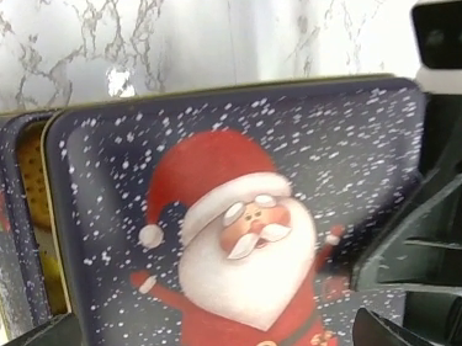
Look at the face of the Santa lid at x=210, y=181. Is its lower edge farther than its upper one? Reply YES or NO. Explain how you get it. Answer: Normal (right, down, forward): (0.52, 0.13, -0.85)
Result: YES
